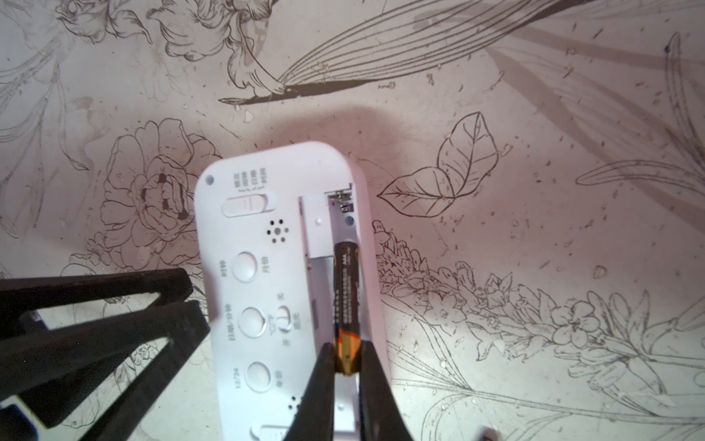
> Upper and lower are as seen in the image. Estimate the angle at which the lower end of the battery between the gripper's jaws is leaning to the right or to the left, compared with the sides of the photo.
1 degree right
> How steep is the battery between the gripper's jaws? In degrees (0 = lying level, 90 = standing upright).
24 degrees
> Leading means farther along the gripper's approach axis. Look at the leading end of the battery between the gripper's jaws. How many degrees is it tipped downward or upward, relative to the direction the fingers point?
41 degrees up
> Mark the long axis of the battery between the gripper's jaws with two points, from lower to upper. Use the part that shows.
[347, 375] and [345, 241]
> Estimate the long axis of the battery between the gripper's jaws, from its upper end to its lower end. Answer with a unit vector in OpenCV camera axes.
x=0.03, y=0.93, z=-0.37
